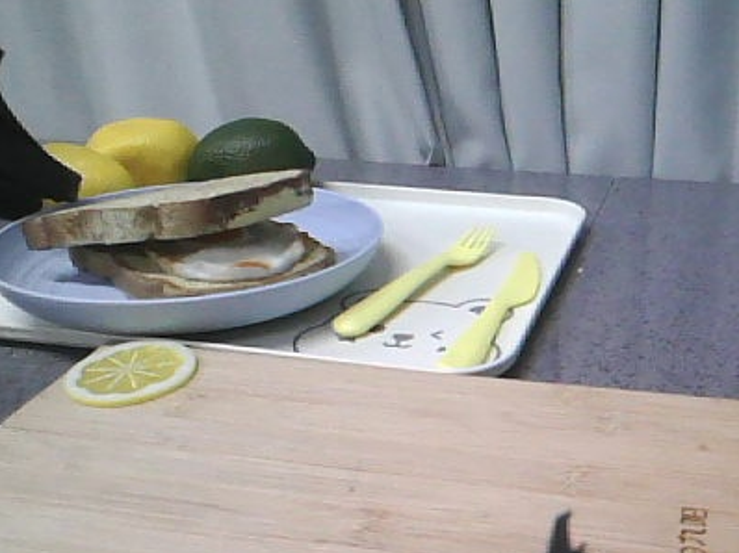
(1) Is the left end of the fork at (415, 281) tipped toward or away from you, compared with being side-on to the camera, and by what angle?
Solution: toward by 49°
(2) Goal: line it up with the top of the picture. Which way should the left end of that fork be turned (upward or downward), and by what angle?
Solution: turn it up by 33°
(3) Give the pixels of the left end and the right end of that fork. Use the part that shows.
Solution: (335, 332) and (493, 230)
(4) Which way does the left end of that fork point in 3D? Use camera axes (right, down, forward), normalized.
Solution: x=-0.59, y=0.36, z=-0.72
